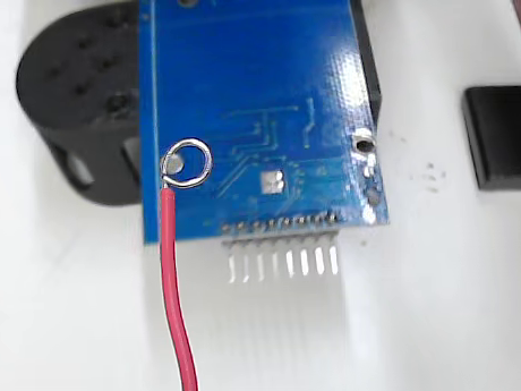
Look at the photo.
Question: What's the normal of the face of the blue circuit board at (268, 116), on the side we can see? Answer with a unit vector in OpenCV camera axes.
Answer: [-0.04, -0.41, -0.91]

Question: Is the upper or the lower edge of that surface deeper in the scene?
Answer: The upper edge.

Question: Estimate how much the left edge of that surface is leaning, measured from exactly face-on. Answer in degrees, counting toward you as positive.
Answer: -2

